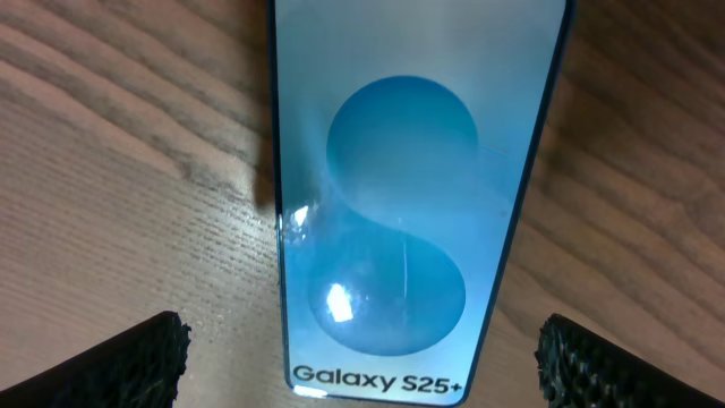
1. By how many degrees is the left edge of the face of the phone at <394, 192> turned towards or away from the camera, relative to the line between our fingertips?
2 degrees away from the camera
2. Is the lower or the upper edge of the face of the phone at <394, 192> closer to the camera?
The upper edge
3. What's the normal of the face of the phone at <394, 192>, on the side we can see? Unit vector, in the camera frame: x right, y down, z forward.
[-0.05, 0.43, -0.90]
